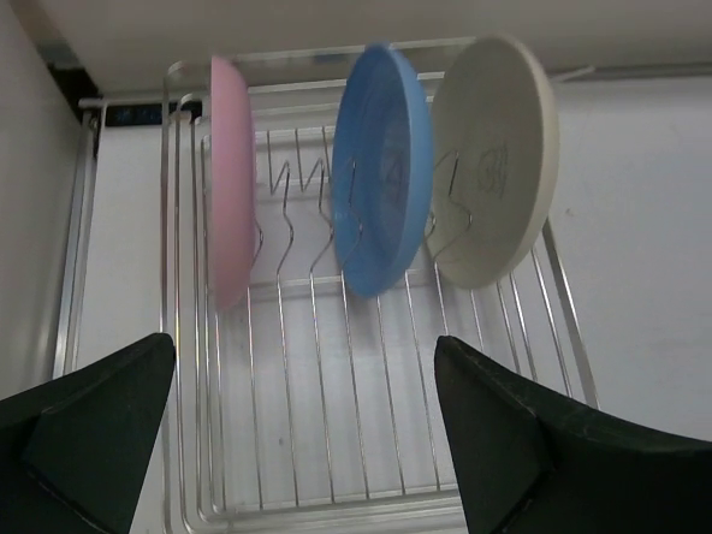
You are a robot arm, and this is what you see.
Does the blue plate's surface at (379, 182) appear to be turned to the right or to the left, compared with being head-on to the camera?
To the left
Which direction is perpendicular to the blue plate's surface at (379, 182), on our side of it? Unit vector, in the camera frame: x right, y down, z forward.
x=-0.95, y=-0.02, z=-0.31
